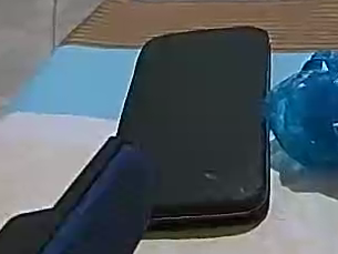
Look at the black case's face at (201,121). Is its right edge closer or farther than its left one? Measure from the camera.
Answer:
closer
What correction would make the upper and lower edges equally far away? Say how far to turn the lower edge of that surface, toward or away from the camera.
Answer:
turn it away from the camera by 52 deg
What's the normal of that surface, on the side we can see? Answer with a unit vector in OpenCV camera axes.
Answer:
[-0.23, -0.77, -0.59]
